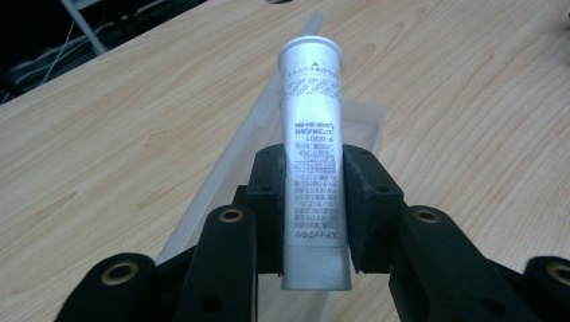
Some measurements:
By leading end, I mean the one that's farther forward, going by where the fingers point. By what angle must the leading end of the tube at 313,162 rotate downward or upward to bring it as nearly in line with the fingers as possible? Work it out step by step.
Ends: upper 307,36; lower 319,290
Axis, lower to upper (right, down, forward): (-0.01, -0.93, 0.36)
Fingers: (0.00, -0.30, 0.95)
Result: turn it 51° down

